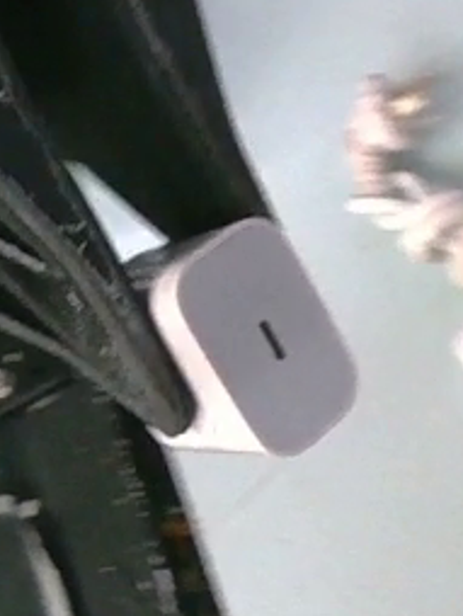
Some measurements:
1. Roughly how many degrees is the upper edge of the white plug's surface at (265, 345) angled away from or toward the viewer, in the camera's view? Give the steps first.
Normal (right, down, forward): [0.48, -0.04, -0.88]
Result: 1° away from the viewer
